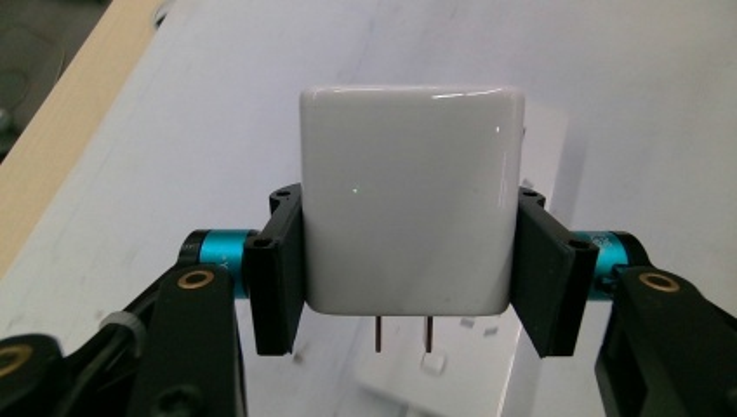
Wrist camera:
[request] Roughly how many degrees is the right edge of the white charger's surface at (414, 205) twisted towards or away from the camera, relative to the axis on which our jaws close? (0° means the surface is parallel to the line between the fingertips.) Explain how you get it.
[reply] Normal (right, down, forward): [-0.04, 0.16, -0.99]
Line between the fingertips: [1.00, 0.00, 0.00]
Result: 2° towards
